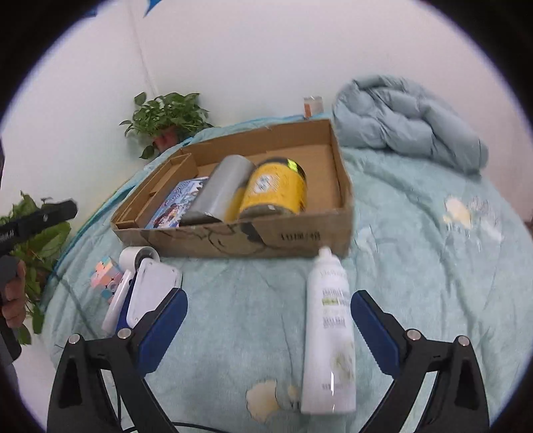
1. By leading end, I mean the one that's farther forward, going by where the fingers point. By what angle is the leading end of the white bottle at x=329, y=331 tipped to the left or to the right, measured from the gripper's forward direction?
9 degrees to the right
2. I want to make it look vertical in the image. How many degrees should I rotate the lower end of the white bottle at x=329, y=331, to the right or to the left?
0 degrees
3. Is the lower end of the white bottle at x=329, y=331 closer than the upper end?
Yes
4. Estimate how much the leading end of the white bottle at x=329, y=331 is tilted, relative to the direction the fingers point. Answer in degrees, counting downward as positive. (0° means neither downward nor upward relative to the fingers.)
-28
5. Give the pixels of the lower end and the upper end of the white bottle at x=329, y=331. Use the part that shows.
x=325, y=414 and x=326, y=247
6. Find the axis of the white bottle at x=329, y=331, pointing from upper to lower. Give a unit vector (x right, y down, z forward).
x=-0.14, y=0.62, z=-0.77
